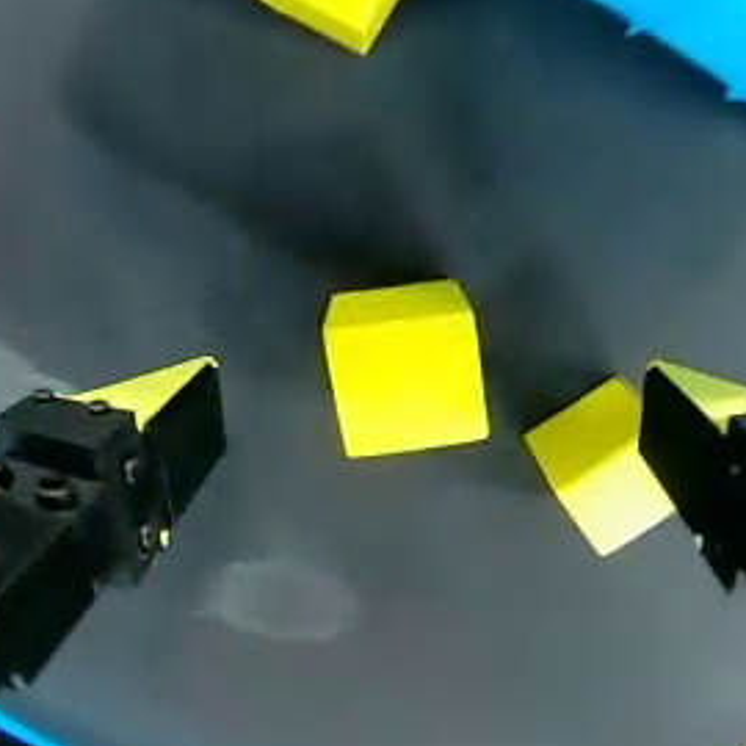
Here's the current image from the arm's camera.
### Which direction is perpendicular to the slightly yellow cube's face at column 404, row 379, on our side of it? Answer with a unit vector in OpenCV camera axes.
x=0.01, y=0.39, z=-0.92

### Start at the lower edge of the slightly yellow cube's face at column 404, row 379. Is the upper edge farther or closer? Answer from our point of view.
Closer.

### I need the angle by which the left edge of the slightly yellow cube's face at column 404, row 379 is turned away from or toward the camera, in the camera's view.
4° toward the camera.

